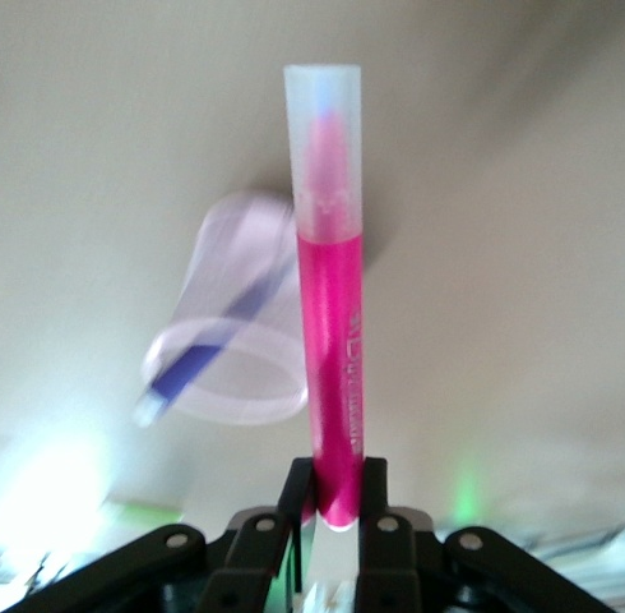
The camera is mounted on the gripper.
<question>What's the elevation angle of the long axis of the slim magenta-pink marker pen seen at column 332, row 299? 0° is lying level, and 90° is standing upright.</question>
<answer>25°.</answer>
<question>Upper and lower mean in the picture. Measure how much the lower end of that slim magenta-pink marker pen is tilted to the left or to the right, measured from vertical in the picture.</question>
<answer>Right by 1°.</answer>
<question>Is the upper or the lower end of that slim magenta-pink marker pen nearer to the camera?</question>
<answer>Upper.</answer>
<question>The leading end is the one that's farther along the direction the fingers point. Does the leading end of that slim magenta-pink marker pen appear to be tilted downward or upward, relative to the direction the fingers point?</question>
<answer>Down.</answer>
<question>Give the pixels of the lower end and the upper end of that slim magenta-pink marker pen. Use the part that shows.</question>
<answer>column 338, row 529 and column 326, row 65</answer>
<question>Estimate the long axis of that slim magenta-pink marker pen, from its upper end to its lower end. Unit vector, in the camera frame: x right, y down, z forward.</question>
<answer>(0.04, 0.90, 0.44)</answer>
